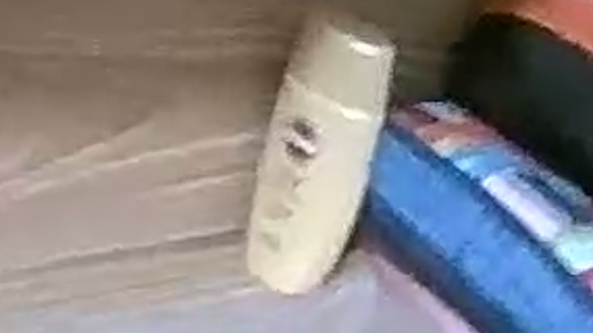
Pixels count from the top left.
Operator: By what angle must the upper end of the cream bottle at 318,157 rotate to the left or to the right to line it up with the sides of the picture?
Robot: turn it to the left by 14°
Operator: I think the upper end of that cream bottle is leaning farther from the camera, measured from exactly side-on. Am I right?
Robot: nope
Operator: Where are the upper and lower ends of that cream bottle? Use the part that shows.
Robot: 348,18 and 282,295
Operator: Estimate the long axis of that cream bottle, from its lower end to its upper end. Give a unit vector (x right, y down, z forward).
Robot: x=0.23, y=-0.89, z=-0.38
